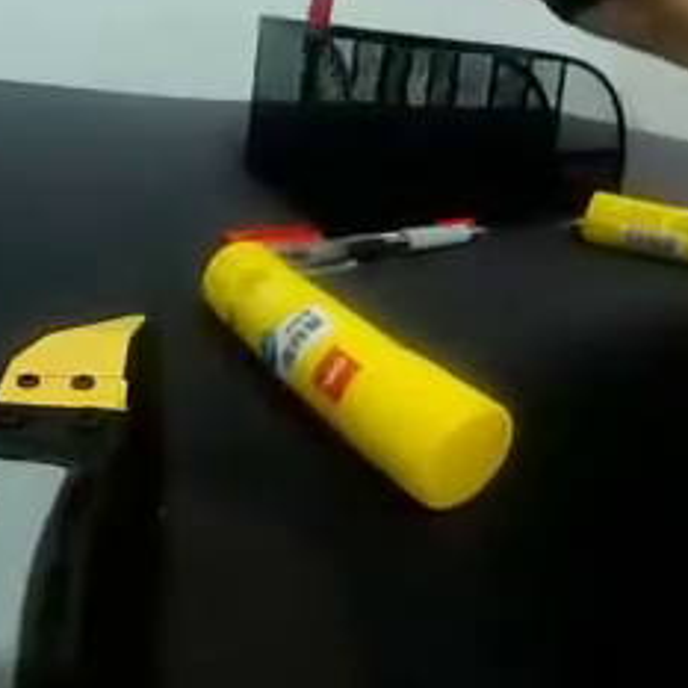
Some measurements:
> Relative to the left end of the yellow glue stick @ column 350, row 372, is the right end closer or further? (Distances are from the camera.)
Closer.
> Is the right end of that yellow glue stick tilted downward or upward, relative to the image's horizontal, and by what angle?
38° down.
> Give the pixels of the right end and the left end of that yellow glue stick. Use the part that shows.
column 494, row 474 and column 216, row 255
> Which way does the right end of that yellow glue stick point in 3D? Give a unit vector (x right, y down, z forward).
[0.56, 0.44, -0.70]
